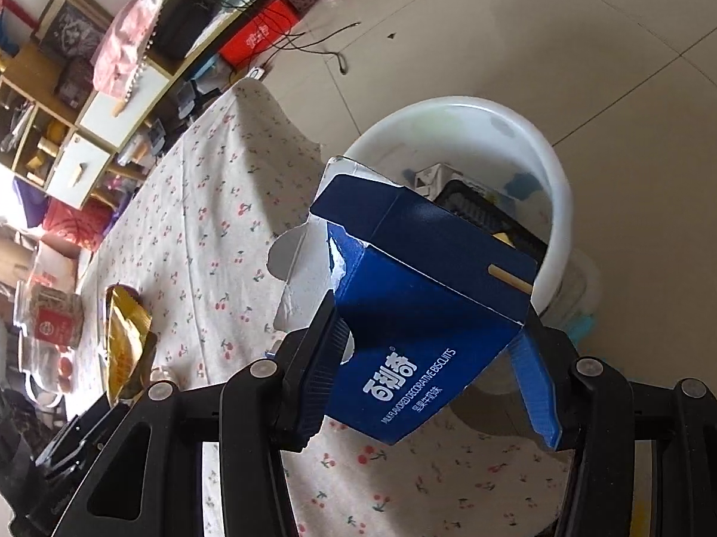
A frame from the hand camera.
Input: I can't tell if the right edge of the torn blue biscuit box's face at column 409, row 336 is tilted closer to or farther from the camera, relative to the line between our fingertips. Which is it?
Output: Closer
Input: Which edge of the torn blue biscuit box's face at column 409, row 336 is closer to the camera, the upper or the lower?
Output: Upper
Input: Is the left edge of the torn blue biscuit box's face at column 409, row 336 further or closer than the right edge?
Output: Further
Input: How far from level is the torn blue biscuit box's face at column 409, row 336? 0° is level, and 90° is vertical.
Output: 47°
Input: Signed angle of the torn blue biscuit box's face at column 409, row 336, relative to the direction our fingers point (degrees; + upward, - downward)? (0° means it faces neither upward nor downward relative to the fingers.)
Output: -8
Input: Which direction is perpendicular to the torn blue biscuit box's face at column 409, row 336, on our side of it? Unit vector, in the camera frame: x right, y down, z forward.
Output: x=-0.31, y=0.54, z=-0.78
